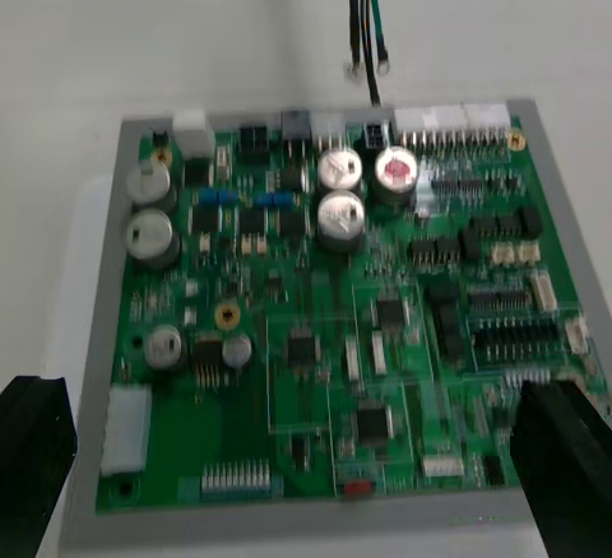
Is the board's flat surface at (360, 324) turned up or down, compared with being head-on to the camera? up
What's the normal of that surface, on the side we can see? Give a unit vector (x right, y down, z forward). (-0.02, -0.28, -0.96)
